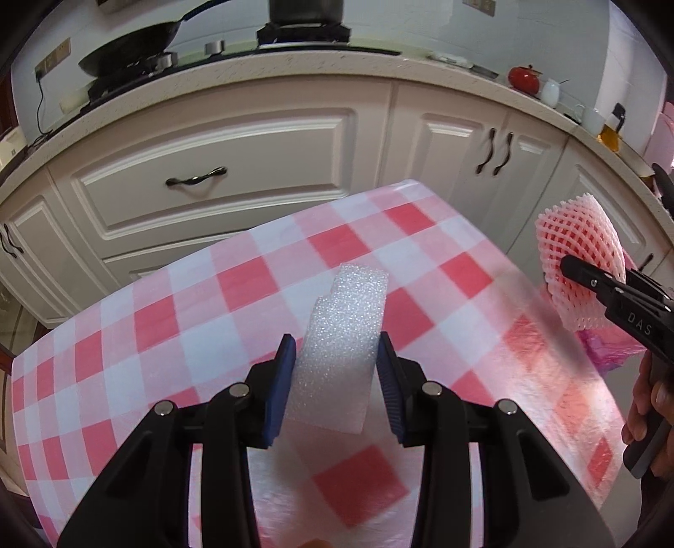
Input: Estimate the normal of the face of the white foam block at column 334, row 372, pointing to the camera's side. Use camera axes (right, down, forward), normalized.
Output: [0.04, -0.34, -0.94]
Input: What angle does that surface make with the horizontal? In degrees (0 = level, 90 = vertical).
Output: 19°.
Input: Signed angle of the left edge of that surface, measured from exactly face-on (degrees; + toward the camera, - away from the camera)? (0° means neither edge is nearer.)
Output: 2
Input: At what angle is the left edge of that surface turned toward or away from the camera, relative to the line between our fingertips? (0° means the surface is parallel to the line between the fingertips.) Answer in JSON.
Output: {"direction": "toward", "degrees": 1}
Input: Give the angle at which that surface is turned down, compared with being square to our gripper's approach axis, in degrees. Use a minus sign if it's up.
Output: -34
